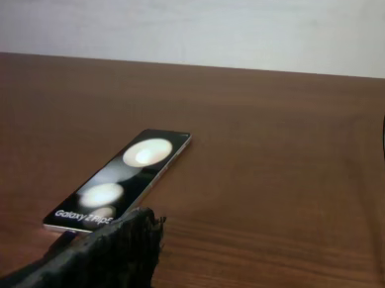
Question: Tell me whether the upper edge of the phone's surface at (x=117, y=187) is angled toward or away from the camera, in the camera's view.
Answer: Away

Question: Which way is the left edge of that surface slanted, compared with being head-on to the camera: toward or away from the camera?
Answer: Away

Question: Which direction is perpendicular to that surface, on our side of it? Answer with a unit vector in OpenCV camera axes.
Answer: x=-0.18, y=-0.81, z=-0.55

